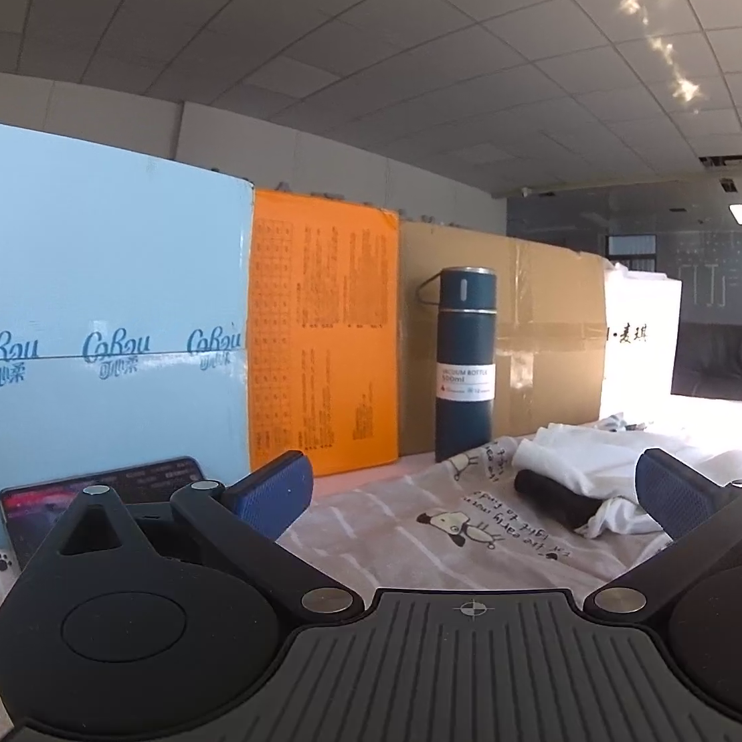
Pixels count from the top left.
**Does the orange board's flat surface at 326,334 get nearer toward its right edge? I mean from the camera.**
no

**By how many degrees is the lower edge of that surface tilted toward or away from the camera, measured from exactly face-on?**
1 deg away from the camera

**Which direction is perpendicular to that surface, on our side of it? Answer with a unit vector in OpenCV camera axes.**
[0.53, 0.07, -0.84]

